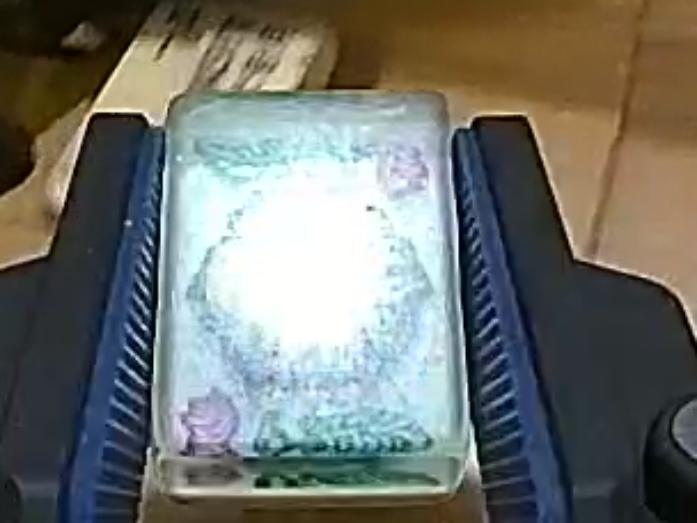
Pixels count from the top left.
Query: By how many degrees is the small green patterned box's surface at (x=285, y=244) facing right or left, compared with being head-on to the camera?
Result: Left by 11°
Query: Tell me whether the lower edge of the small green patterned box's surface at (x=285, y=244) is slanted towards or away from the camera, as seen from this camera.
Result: Towards
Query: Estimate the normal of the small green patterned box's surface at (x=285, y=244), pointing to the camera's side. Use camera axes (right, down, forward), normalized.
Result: x=-0.14, y=-0.38, z=-0.91
